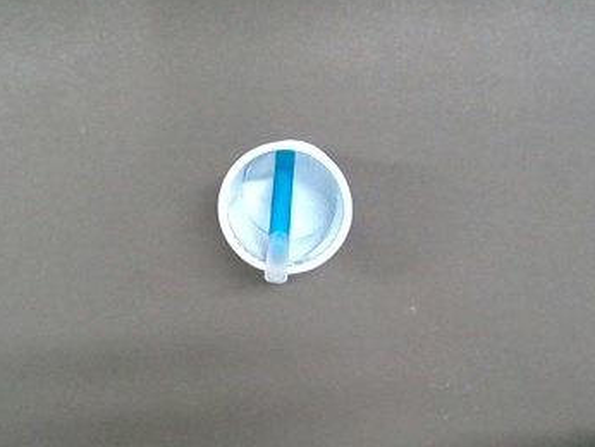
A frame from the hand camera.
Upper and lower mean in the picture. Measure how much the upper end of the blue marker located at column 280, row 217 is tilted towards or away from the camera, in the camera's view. away by 42°
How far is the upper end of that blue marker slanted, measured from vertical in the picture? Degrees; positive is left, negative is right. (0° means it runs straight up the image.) -4
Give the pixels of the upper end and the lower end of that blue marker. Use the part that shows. column 285, row 150 and column 276, row 283
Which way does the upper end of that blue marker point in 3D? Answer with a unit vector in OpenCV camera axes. (0.04, -0.76, 0.65)
